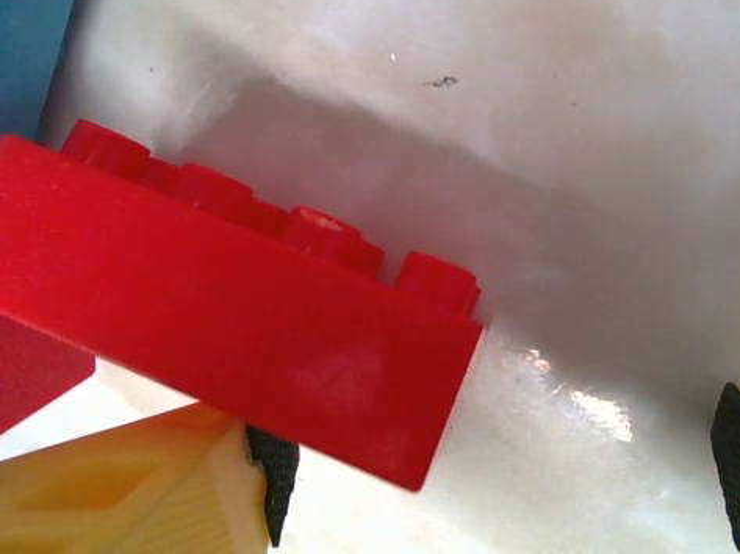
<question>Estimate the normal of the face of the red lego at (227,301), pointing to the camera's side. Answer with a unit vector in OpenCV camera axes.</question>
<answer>x=-0.24, y=0.03, z=-0.97</answer>
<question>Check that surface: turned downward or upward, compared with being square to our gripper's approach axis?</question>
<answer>up</answer>
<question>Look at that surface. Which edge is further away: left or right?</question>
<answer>left</answer>
